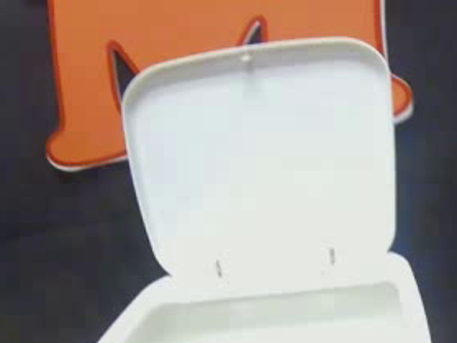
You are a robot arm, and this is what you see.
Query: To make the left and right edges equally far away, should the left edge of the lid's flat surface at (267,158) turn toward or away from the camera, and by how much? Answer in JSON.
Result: {"turn": "toward", "degrees": 10}
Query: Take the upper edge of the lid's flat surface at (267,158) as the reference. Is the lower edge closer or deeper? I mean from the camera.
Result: deeper
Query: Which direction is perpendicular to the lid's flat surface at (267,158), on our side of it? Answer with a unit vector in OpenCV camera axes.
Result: (-0.24, 0.20, -0.95)
